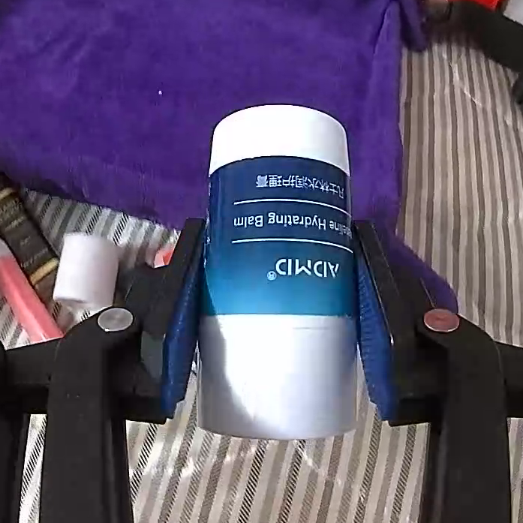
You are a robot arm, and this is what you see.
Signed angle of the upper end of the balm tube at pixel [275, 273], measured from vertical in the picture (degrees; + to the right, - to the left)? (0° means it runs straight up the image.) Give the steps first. Ends: upper [277, 105]; lower [273, 439]
Result: 1
